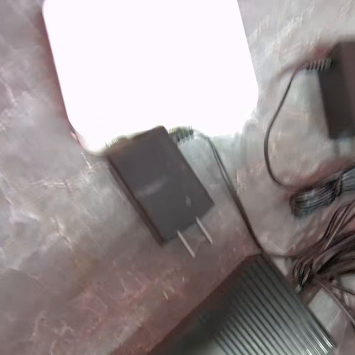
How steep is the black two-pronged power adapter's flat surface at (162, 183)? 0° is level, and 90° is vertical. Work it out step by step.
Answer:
Normal (right, down, forward): (0.10, -0.32, -0.94)
Up: (0.11, -0.32, -0.94)
Result: 0°.
